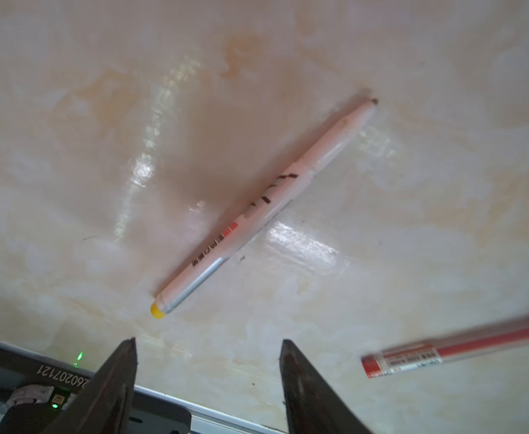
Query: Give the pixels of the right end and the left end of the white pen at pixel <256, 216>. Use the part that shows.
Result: <377, 101> and <152, 314>
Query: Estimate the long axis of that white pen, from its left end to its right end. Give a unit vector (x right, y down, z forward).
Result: (0.73, -0.65, -0.21)
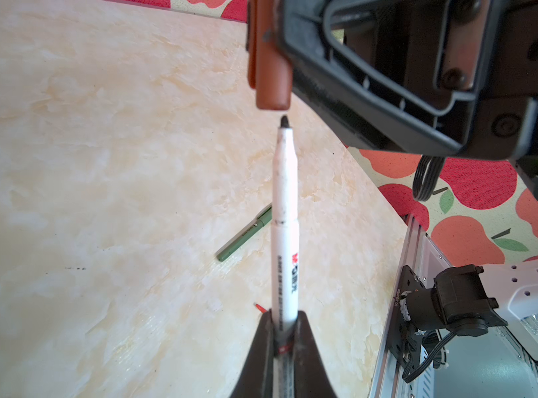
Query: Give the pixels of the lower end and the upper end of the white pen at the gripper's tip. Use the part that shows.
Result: <284, 397> and <285, 115>
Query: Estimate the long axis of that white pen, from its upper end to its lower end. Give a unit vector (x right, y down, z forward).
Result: (0.01, 0.99, 0.15)
